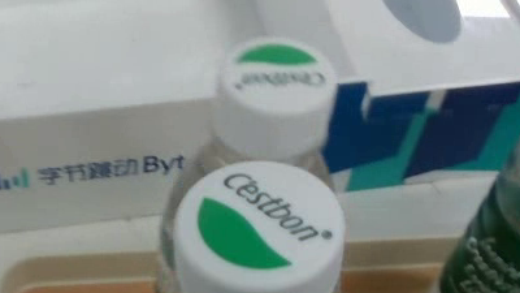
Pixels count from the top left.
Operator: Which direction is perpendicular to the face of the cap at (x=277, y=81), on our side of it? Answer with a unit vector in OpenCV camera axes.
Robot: x=0.16, y=-0.68, z=-0.71
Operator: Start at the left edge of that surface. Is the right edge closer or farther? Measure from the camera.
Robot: farther
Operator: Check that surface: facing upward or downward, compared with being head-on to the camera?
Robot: upward
